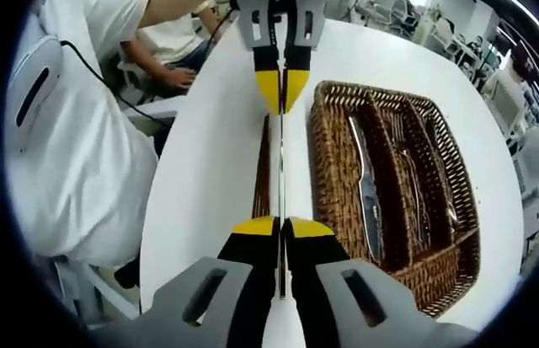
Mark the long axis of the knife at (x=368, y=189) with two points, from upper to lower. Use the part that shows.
(x=353, y=115) and (x=372, y=264)
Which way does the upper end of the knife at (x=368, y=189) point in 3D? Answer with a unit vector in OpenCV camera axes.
[0.07, -0.92, 0.38]
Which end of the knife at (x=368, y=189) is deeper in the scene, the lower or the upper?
The upper end
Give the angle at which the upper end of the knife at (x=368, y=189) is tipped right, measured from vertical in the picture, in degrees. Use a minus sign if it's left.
-7
